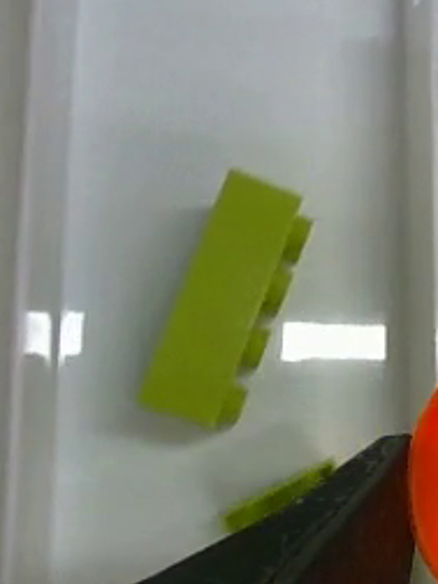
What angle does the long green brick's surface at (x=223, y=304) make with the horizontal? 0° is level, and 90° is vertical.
1 deg

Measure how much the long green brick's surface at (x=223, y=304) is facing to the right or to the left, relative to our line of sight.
left by 1 deg

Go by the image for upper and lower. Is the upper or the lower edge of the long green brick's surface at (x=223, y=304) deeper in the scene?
upper

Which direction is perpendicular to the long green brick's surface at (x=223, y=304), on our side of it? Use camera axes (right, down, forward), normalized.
[-0.02, -0.19, -0.98]

